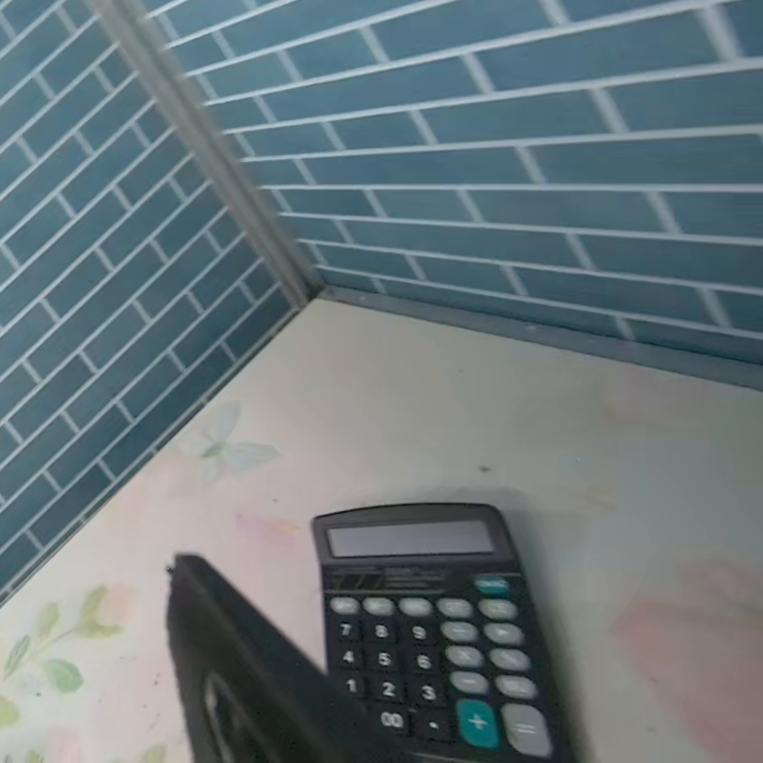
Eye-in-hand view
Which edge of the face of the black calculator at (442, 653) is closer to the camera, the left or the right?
Right.
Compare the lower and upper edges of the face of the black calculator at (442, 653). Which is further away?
Upper.
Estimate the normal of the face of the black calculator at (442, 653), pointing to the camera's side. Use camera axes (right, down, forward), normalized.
x=-0.33, y=-0.59, z=-0.74
